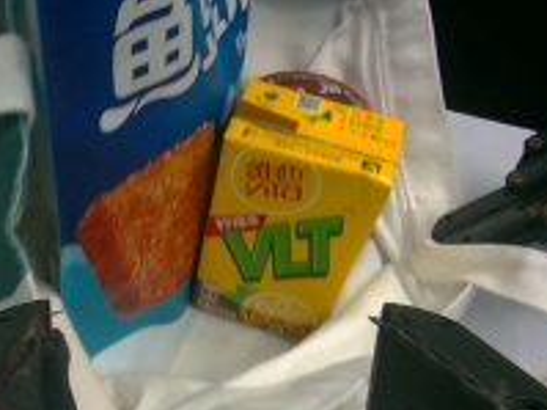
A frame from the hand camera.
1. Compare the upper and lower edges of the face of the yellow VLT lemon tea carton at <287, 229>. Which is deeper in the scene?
lower
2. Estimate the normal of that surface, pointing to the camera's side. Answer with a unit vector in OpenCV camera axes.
[-0.21, 0.62, -0.76]
